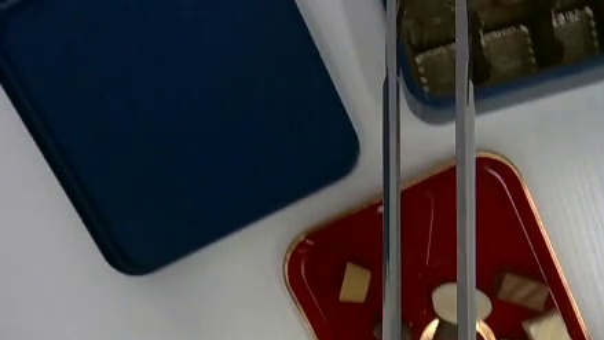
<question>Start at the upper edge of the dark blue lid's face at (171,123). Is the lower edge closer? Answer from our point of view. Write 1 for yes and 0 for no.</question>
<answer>1</answer>
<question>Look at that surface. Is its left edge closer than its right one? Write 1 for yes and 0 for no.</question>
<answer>0</answer>
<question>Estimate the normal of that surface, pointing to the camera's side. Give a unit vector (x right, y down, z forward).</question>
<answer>(-0.21, -0.11, -0.97)</answer>
